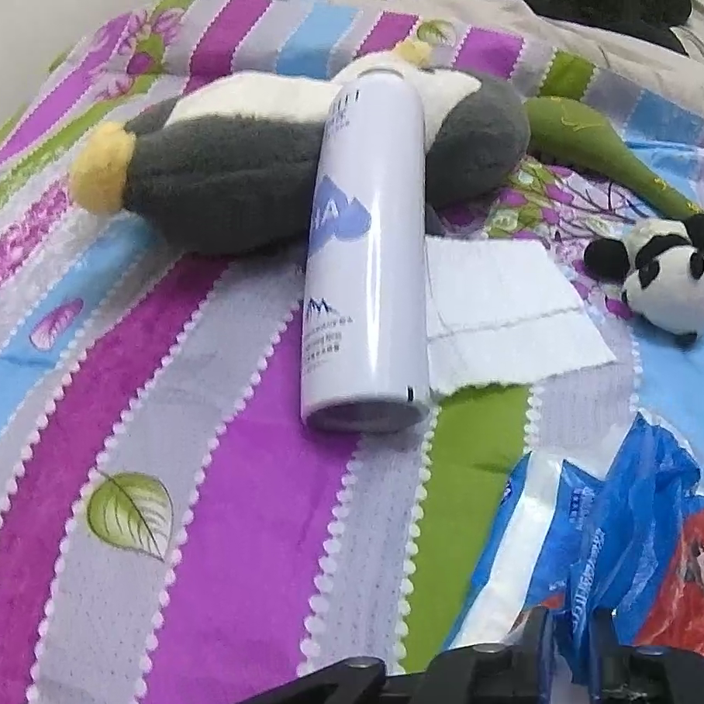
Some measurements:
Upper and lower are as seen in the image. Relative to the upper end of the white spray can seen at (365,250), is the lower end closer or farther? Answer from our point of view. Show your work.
Ends: lower (368,435); upper (378,68)
Axis, upper to lower (right, down, forward): x=0.03, y=0.91, z=-0.41
Result: closer
